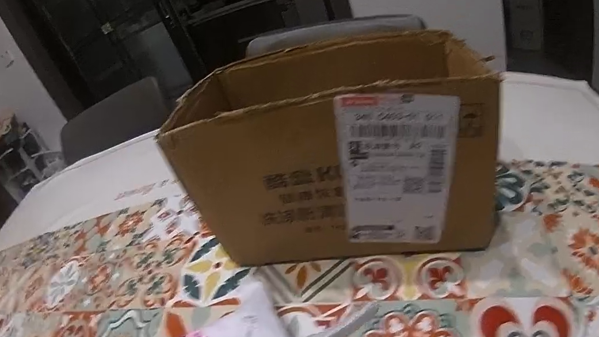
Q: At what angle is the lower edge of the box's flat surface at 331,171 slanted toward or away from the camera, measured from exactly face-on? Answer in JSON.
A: {"direction": "away", "degrees": 35}
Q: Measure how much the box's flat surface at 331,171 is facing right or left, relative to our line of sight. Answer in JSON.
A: {"direction": "left", "degrees": 4}
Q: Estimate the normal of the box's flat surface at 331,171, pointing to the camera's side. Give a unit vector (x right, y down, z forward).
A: x=-0.11, y=0.57, z=-0.81
